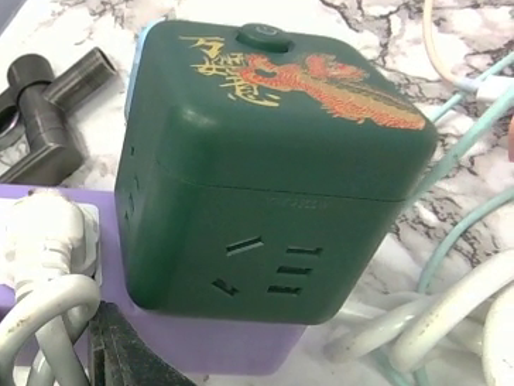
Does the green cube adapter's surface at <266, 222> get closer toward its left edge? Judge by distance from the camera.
Yes
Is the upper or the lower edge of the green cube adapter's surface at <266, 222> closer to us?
Upper
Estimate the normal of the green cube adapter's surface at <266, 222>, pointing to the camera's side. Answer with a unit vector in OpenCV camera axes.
x=0.18, y=0.60, z=-0.78
